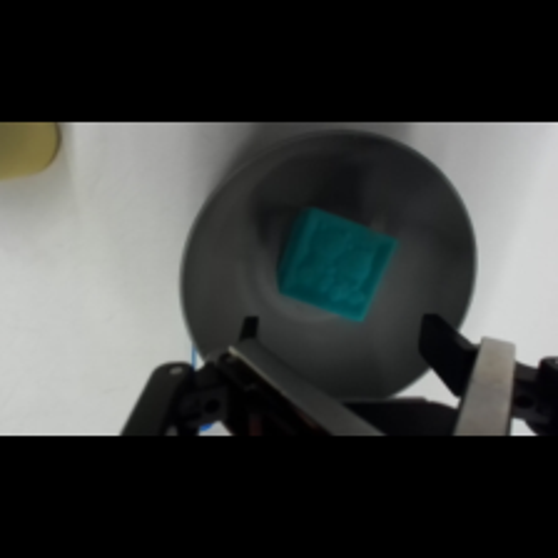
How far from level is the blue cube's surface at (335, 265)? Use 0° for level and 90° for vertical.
4°
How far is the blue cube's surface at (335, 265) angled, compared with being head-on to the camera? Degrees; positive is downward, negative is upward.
12
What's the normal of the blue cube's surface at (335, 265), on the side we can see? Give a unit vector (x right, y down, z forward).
x=0.02, y=0.24, z=-0.97
